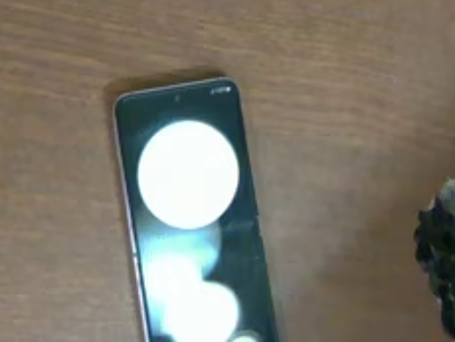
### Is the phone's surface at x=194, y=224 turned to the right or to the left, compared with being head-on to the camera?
to the right

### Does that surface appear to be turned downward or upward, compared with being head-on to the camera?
downward

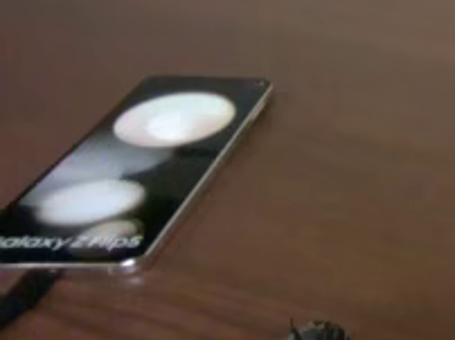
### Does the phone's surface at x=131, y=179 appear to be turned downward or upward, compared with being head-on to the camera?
upward

